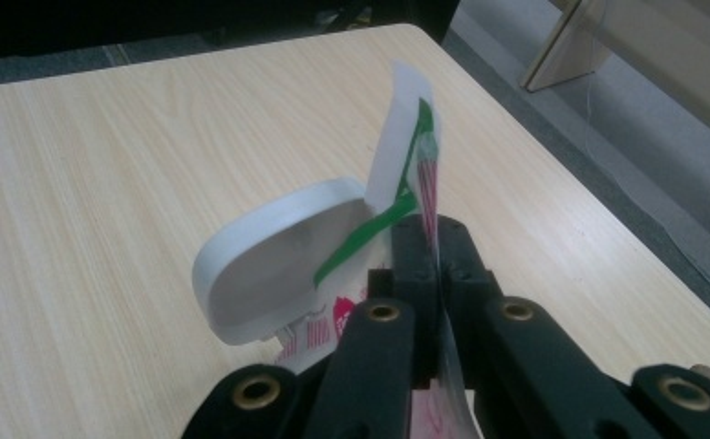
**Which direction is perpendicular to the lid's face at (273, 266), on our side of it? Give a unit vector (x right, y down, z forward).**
x=0.59, y=0.70, z=-0.40

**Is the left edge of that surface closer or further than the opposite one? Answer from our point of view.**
Closer

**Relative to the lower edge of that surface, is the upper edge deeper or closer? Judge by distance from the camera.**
Closer

